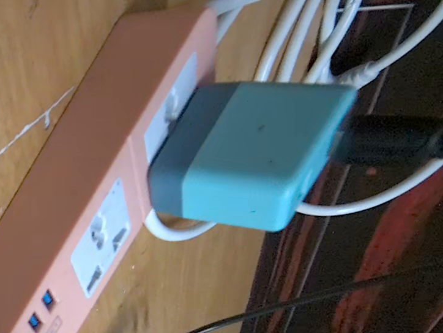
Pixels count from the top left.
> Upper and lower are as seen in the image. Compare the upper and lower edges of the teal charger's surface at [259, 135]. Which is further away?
the upper edge
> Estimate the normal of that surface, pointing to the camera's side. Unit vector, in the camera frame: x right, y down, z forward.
[0.01, -0.60, -0.80]
